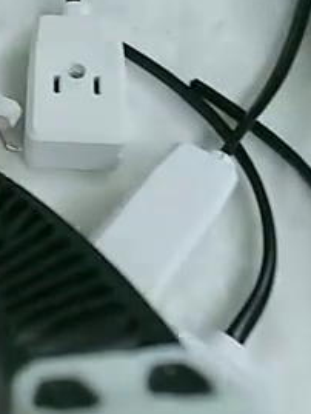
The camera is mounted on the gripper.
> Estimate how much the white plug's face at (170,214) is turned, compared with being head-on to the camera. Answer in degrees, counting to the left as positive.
-7
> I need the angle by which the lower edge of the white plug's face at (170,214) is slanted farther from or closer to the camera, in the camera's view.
26° closer to the camera.
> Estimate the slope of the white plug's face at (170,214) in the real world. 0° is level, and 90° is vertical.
3°.
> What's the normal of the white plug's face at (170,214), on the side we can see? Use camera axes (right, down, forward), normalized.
[0.09, -0.44, -0.89]
